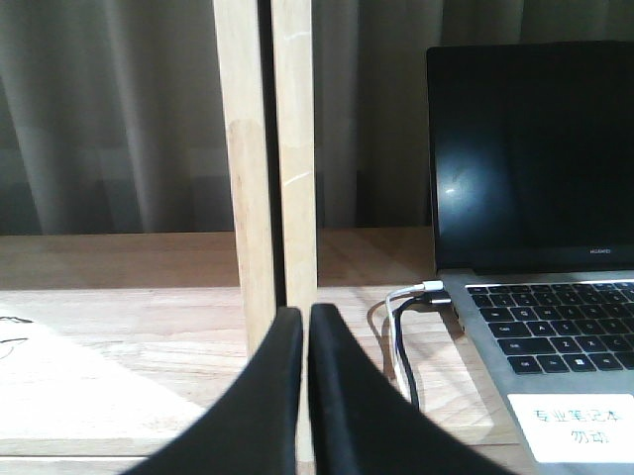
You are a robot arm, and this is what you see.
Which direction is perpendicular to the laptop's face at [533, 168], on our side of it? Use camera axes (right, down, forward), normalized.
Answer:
[0.03, 0.01, -1.00]
